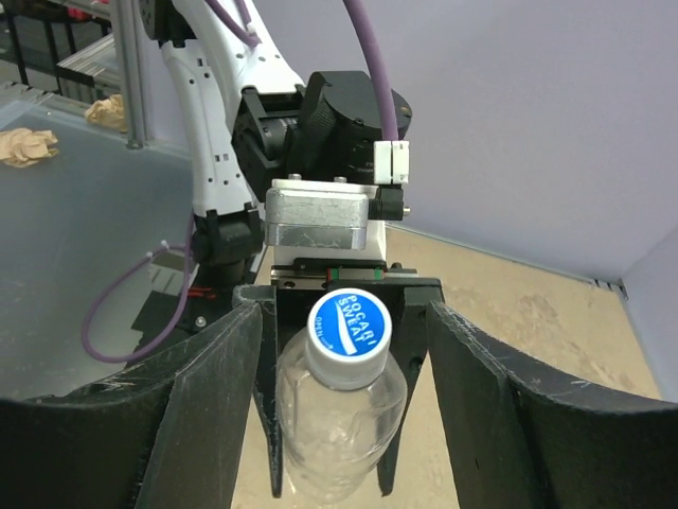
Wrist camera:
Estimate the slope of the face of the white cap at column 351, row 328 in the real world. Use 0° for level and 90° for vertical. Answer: 19°
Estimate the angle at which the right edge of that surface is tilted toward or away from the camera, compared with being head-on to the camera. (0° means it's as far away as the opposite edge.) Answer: 1° toward
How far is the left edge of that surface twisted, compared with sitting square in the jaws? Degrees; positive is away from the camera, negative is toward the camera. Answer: 1
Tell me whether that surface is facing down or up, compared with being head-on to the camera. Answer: Up
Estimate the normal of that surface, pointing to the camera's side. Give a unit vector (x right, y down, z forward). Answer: [-0.04, -0.57, -0.82]
